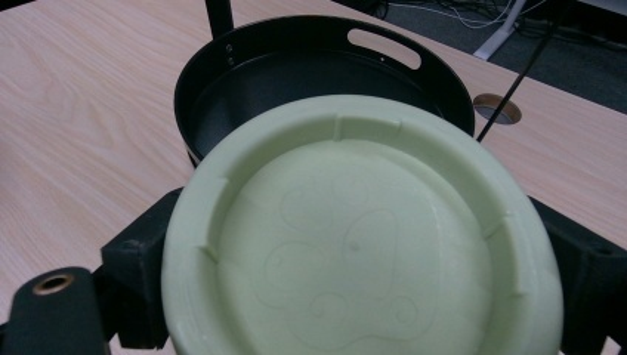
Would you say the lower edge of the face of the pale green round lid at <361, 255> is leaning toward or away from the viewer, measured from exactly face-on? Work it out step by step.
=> Normal (right, down, forward): (0.01, -0.41, -0.91)
Result: toward
